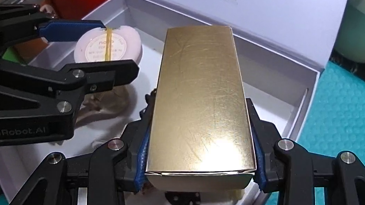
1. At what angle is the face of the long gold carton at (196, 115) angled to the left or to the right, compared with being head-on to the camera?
2 deg to the left
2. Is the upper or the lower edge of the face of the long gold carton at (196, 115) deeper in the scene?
the upper edge
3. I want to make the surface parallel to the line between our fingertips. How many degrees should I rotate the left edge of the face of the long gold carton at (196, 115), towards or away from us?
turn it 1 deg towards us
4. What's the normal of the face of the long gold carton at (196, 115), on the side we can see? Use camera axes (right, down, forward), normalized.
[-0.07, -0.59, -0.80]
